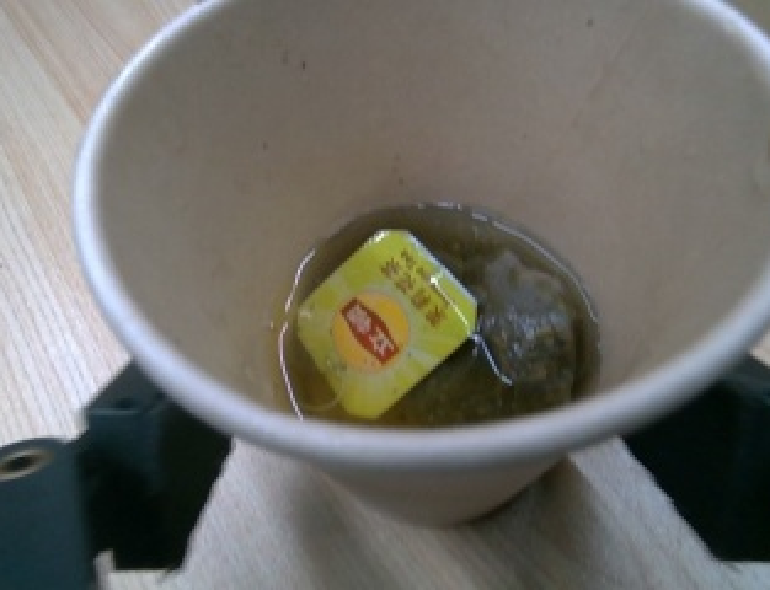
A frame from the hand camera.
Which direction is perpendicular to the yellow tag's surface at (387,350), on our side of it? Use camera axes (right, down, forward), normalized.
x=-0.21, y=-0.21, z=-0.95
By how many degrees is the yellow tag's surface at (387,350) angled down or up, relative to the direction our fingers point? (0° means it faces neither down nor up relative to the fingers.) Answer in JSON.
{"direction": "up", "degrees": 30}
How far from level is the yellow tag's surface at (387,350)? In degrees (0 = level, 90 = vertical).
22 deg
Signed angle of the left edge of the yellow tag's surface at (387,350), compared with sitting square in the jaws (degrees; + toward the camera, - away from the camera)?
-13
